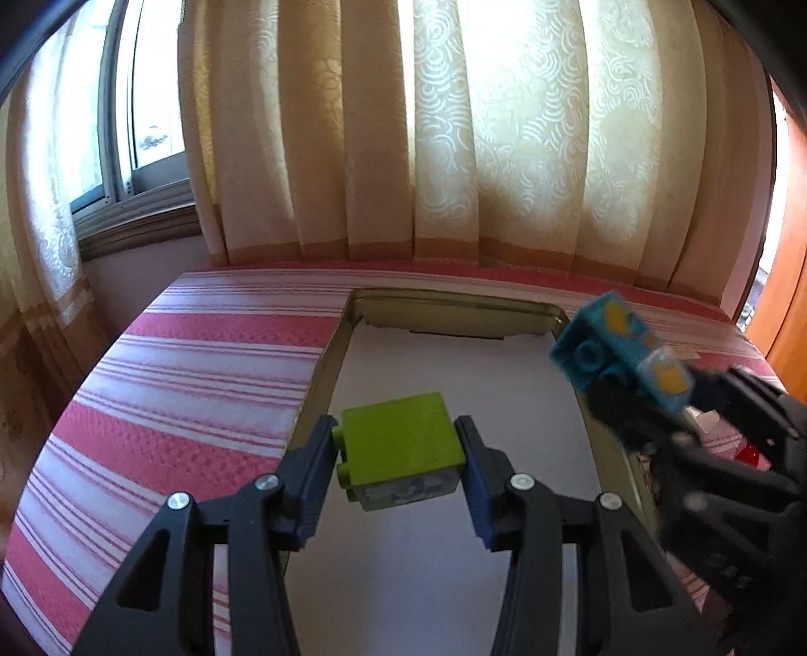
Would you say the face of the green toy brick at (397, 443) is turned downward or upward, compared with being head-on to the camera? upward
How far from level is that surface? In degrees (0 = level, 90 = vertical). 7°
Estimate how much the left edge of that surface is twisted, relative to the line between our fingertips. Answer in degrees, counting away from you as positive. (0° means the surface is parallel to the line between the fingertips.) 3
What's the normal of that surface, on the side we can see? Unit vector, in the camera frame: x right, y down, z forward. [-0.02, -0.75, -0.67]
